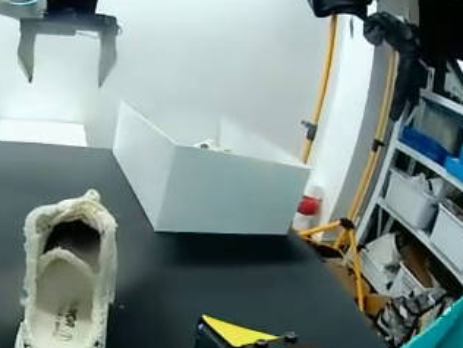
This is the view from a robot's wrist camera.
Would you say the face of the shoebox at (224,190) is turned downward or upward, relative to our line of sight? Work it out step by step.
Normal (right, down, forward): (0.48, 0.40, -0.78)
Result: downward
